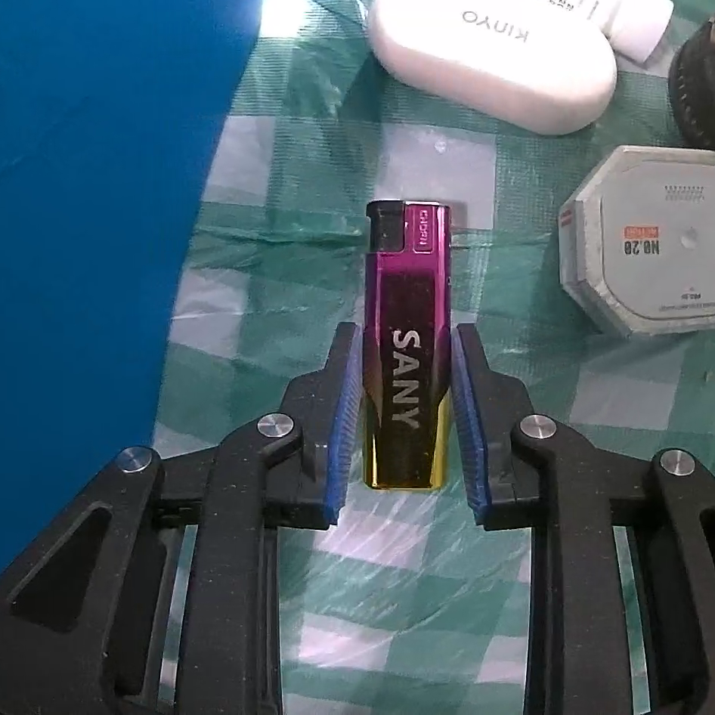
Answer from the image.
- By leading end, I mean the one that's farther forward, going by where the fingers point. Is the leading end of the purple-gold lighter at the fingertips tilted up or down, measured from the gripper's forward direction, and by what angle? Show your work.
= Ends: upper [412, 201]; lower [402, 489]
Axis, lower to upper (right, down, forward): [0.02, -0.97, -0.23]
Fingers: [0.09, -0.52, 0.85]
Result: 71 deg up.
